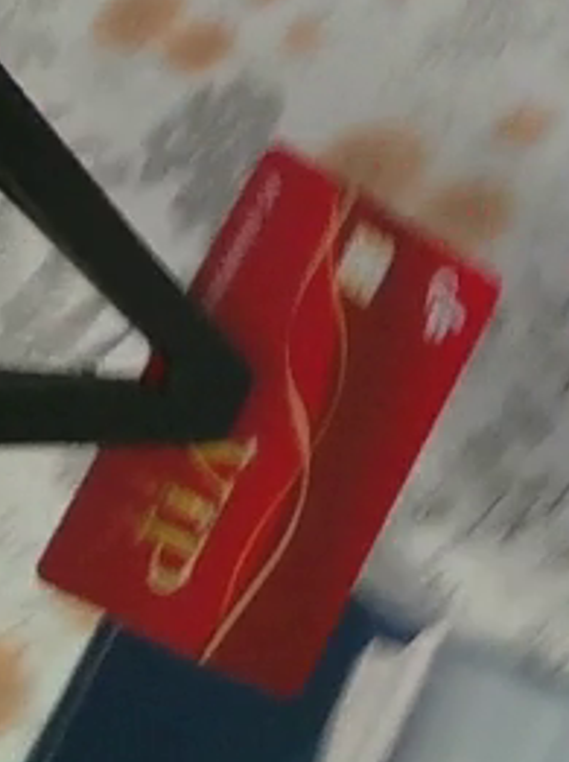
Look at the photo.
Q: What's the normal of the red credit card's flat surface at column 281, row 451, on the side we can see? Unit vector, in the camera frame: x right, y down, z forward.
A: (0.35, 0.15, -0.93)
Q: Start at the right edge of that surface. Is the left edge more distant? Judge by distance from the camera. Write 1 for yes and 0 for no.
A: 0
